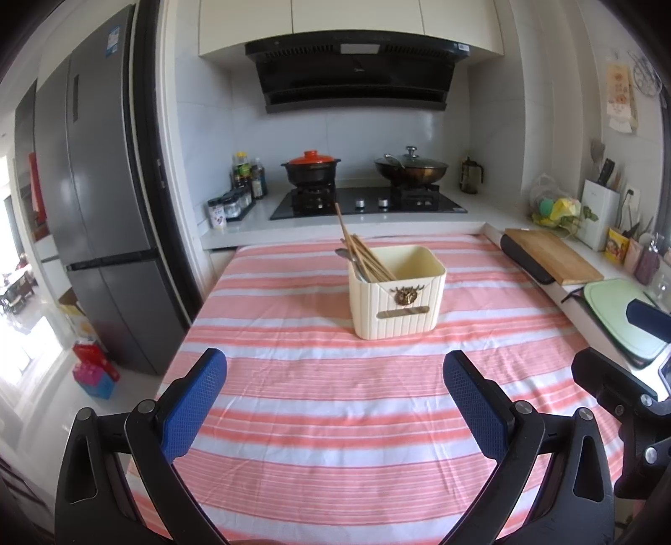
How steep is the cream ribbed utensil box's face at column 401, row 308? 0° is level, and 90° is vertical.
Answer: 90 degrees
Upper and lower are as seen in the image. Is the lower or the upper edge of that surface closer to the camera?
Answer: The upper edge
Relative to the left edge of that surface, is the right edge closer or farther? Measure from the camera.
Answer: Farther
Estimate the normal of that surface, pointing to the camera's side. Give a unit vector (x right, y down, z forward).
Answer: x=0.09, y=0.51, z=-0.86
